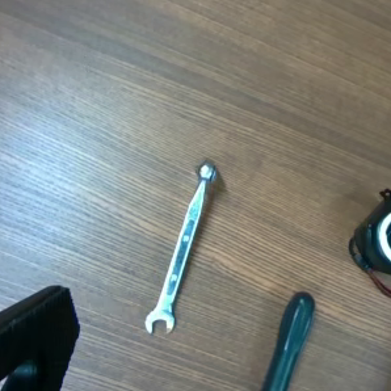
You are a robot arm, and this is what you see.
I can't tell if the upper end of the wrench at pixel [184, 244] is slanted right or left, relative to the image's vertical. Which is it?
right

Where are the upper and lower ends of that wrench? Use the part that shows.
[210, 162] and [155, 334]

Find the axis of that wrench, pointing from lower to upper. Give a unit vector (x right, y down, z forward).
(0.29, -0.94, 0.19)

